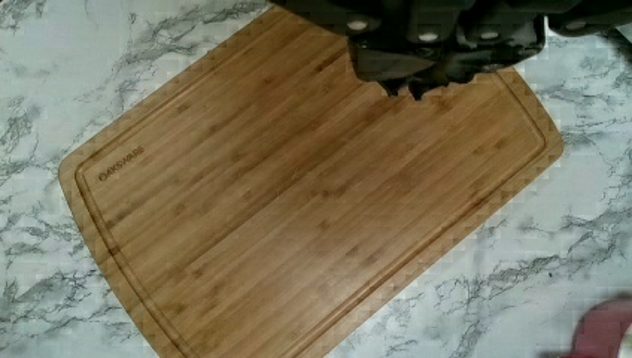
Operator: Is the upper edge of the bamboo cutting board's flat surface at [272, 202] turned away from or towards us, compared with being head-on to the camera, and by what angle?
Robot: 9 deg away
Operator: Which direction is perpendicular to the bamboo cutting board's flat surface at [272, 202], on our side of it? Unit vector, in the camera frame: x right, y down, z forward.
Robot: [-0.06, -0.20, -0.98]
